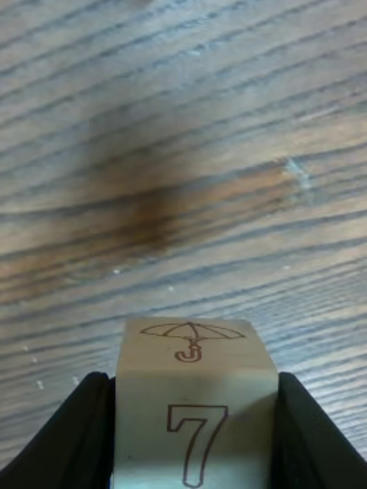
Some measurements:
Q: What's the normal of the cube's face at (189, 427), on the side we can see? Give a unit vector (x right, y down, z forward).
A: x=0.06, y=0.10, z=-0.99
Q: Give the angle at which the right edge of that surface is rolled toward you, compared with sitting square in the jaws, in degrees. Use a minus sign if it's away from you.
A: -3
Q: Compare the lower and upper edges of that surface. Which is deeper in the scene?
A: Lower.
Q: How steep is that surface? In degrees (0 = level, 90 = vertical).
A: 9°.
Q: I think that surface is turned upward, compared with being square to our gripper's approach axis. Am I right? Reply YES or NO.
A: YES
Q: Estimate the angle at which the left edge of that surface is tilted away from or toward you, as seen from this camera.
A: Toward by 5°.
